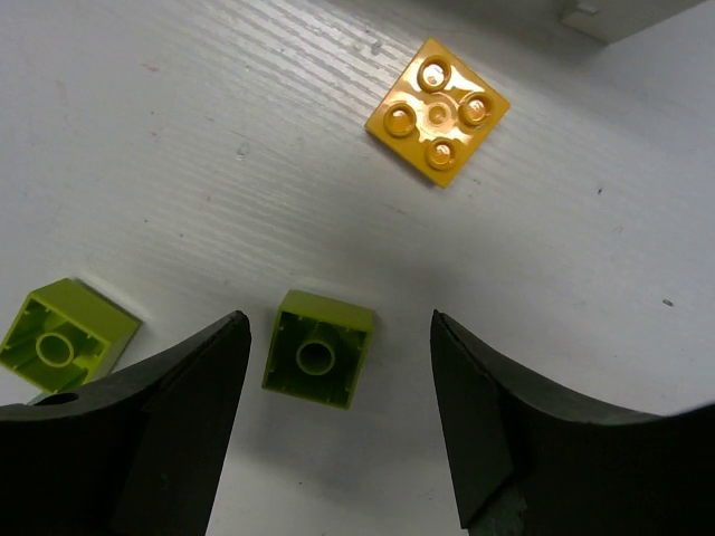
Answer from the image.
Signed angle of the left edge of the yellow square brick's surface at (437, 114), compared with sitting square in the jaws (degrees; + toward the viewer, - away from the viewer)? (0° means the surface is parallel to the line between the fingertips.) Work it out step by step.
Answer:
Normal (right, down, forward): [-0.06, 0.24, -0.97]
Line between the fingertips: [1.00, 0.01, 0.00]
Result: -3
